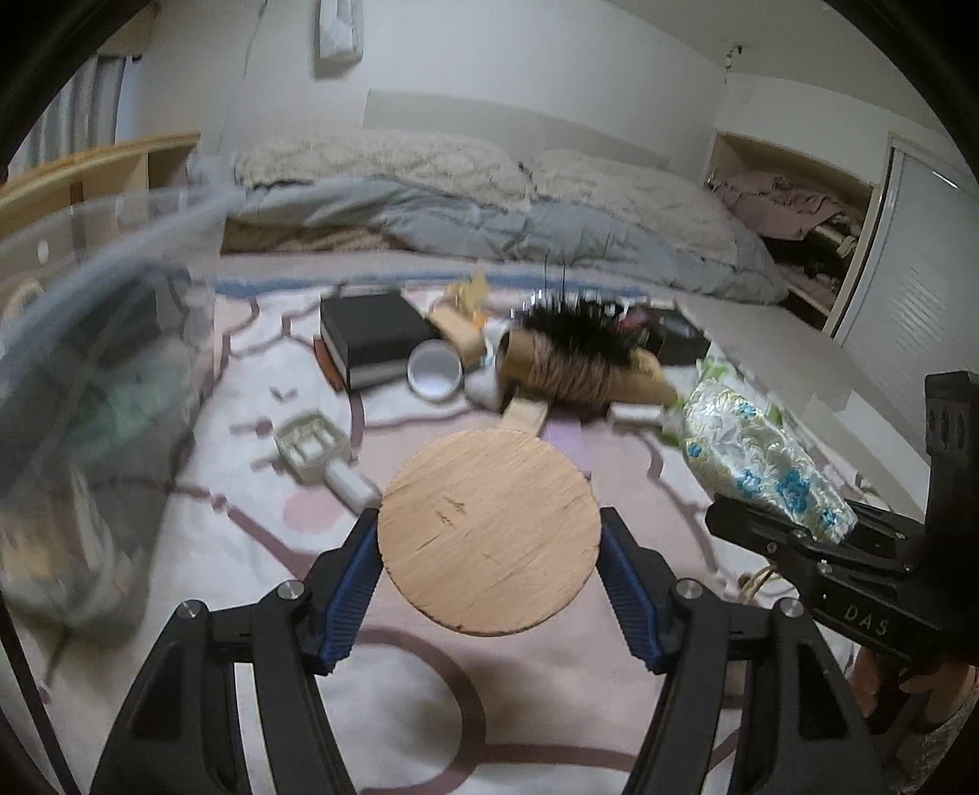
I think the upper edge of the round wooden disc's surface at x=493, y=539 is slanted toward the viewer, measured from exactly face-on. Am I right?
Nope
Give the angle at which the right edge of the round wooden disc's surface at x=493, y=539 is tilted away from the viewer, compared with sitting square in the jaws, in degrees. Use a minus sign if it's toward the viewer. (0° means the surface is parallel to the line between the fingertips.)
-1
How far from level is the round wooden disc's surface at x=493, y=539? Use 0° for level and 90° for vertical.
16°
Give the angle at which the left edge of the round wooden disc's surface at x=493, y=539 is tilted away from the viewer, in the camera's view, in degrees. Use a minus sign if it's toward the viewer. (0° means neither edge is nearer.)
-1
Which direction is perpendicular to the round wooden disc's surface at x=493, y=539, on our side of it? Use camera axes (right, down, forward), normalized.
x=0.01, y=-0.63, z=-0.77
